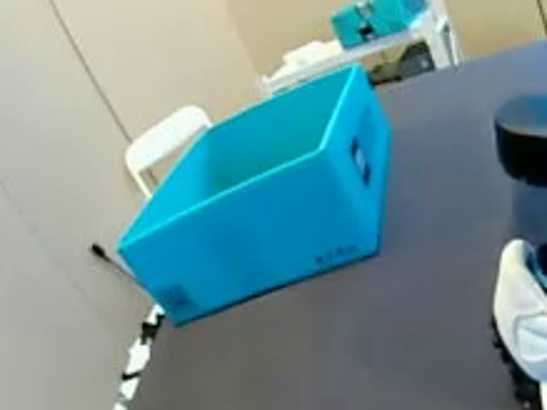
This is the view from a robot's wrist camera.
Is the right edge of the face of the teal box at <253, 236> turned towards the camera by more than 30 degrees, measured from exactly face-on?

No.

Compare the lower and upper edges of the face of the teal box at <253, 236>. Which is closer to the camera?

Upper.

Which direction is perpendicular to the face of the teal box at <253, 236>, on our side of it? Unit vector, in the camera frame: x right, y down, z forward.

x=-0.18, y=0.52, z=-0.84

